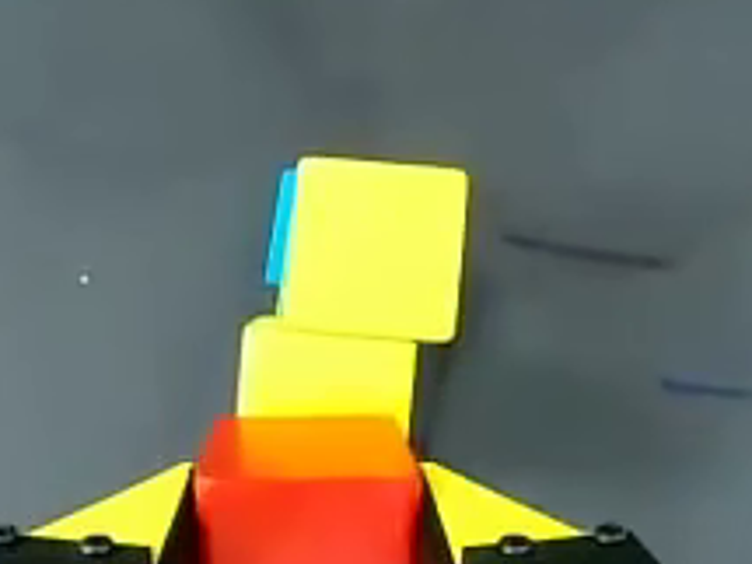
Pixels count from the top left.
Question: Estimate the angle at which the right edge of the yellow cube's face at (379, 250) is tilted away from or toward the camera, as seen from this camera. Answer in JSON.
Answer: {"direction": "away", "degrees": 3}

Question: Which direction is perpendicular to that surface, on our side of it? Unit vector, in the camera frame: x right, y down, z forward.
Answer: [0.04, 0.02, -1.00]

